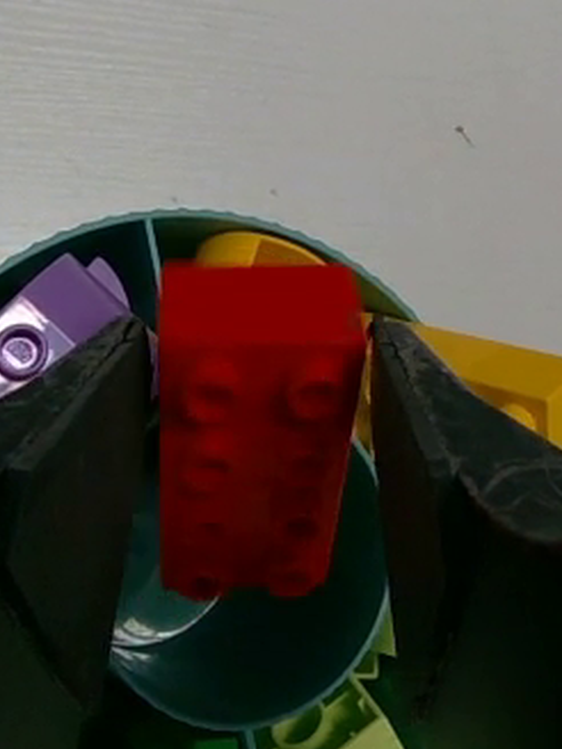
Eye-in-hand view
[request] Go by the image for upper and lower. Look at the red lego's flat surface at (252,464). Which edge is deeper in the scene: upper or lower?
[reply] Lower
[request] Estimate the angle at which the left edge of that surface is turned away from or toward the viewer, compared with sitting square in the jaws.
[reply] Toward by 1°
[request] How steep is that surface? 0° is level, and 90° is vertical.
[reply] 48°
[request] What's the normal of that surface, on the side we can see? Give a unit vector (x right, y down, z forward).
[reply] [0.01, 0.60, -0.80]
